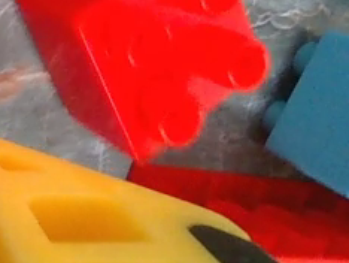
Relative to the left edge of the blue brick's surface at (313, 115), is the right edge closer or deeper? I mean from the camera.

closer

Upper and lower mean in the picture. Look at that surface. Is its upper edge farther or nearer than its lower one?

farther

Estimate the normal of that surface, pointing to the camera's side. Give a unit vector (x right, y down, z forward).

x=-0.58, y=-0.22, z=-0.78

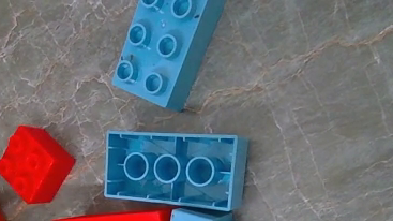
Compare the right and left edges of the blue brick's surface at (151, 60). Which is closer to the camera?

the right edge

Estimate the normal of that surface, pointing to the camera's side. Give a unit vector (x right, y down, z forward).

x=-0.37, y=-0.12, z=-0.92

